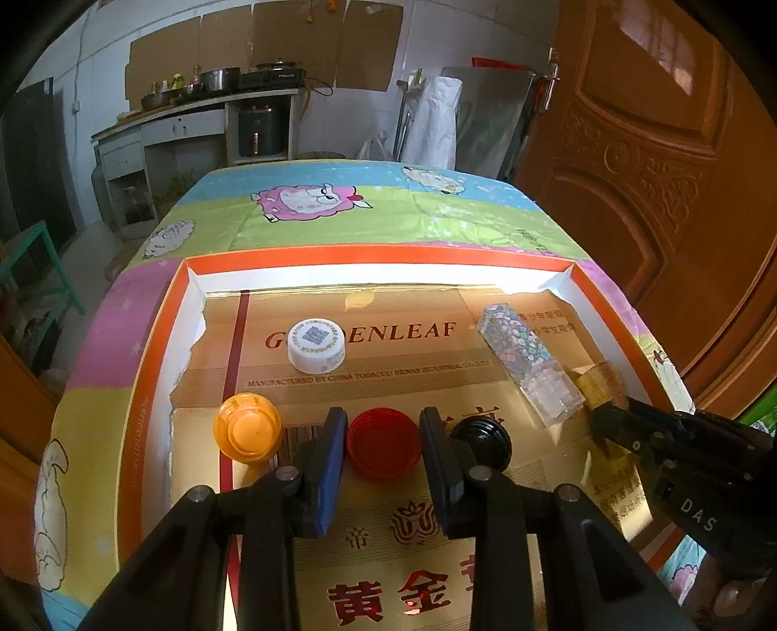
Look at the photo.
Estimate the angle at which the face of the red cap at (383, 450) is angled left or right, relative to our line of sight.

4 degrees right

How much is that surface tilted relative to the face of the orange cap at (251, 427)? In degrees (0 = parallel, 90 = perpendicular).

17 degrees

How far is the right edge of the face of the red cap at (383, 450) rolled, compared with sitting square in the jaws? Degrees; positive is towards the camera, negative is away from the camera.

-3

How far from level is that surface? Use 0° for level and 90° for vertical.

15 degrees

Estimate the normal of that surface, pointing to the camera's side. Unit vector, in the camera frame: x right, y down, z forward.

(0.08, -0.53, -0.84)

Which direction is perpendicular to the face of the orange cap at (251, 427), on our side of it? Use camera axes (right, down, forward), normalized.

(0.32, -0.38, -0.87)

